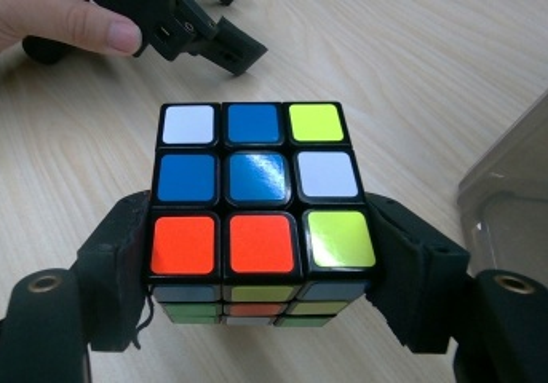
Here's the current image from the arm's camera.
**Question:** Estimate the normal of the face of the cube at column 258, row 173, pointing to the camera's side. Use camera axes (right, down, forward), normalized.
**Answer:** x=0.12, y=-0.50, z=-0.86

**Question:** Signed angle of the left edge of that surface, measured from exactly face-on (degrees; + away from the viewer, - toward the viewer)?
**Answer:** -5

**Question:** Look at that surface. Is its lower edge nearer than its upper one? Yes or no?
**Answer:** Yes.

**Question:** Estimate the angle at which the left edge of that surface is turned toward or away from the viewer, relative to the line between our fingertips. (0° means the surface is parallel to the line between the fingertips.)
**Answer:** 1° away.

